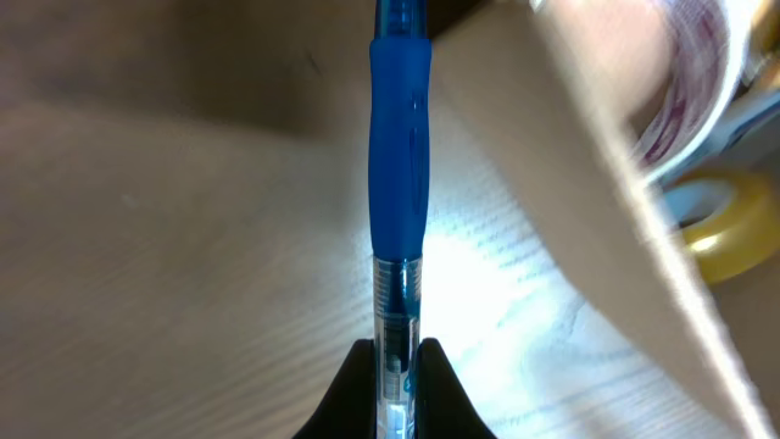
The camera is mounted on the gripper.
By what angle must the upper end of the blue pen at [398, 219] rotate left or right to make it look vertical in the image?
turn it 1 degree left
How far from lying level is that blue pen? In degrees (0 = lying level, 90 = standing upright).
2 degrees
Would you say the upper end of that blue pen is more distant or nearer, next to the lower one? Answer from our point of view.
nearer
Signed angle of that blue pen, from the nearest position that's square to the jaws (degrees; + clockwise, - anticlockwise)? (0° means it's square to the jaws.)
0
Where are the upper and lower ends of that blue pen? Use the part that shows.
[401, 0] and [395, 438]
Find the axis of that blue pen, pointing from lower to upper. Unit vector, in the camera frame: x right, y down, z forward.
(0.01, -0.96, -0.28)
